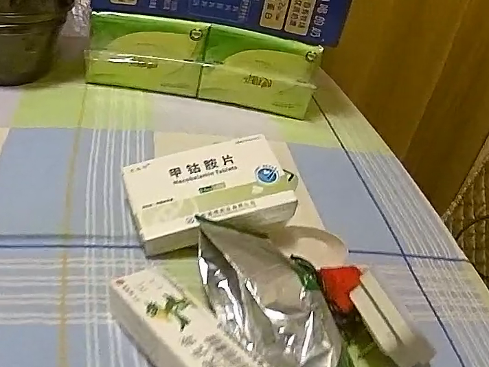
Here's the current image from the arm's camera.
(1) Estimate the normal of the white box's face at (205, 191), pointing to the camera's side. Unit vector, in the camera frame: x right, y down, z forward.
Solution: (0.09, -0.60, -0.79)
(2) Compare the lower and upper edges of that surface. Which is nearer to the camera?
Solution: the lower edge
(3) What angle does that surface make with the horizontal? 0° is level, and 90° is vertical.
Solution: 21°
